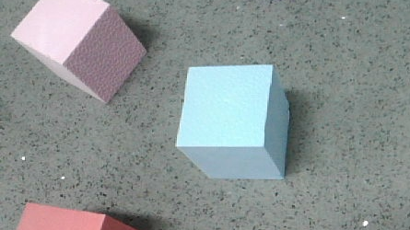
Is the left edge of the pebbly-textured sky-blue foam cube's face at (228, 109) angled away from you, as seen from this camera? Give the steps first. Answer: Normal (right, down, forward): [-0.34, -0.47, -0.82]
Result: yes
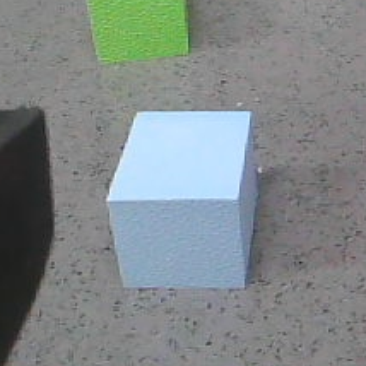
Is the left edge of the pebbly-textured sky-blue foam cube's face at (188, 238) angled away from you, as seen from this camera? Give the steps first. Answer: Normal (right, down, forward): [-0.15, 0.70, -0.70]
Result: yes
